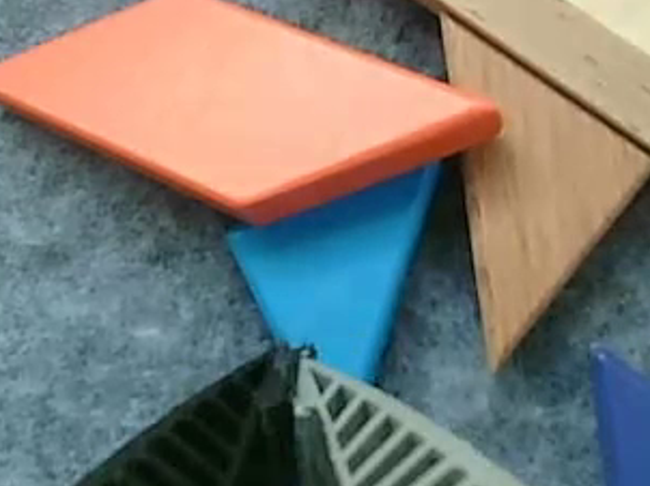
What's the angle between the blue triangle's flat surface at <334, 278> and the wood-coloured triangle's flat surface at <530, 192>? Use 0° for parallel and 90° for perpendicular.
2 degrees

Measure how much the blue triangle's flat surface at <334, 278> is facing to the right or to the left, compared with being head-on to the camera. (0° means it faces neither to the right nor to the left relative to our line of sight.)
12 degrees to the left

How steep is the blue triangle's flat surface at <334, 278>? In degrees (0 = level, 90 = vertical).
3 degrees

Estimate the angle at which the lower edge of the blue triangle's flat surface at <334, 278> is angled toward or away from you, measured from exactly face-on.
3 degrees toward me

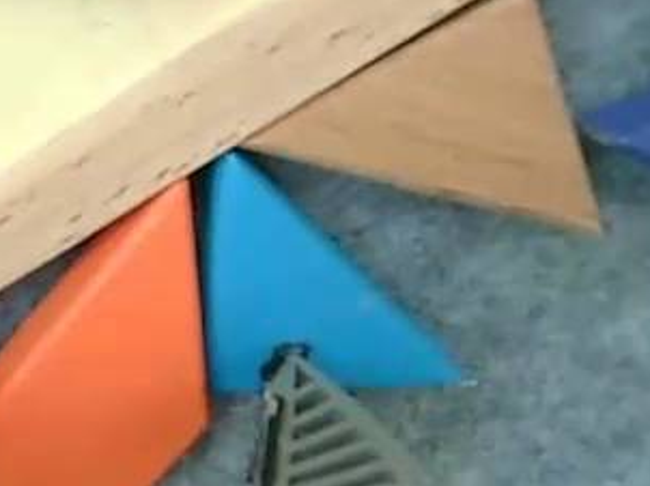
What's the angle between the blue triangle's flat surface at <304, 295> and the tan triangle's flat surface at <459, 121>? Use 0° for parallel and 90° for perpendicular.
1 degree

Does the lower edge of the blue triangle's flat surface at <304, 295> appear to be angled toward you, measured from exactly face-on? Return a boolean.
false

